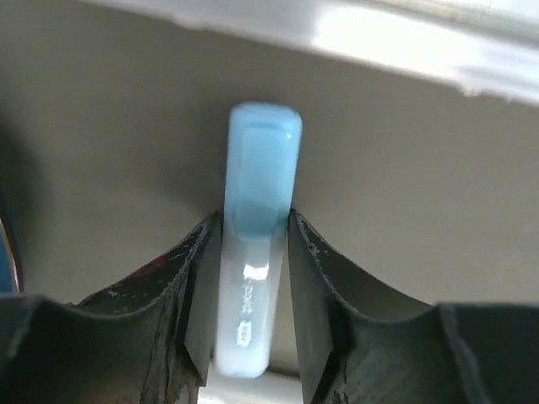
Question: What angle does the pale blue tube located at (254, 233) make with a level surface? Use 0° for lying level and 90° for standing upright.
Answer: 0°.

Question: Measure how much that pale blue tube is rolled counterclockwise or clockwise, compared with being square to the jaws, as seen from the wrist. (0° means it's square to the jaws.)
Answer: 5° clockwise.

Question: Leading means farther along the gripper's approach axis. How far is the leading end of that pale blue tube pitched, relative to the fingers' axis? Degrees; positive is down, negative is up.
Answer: -61

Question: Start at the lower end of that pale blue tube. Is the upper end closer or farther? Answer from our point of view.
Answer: Closer.

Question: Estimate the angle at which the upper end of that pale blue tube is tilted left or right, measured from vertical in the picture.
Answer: 6° right.

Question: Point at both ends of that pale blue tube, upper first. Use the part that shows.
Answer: (266, 103) and (240, 377)

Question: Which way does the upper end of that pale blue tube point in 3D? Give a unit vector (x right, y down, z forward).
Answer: x=0.10, y=-0.90, z=-0.43

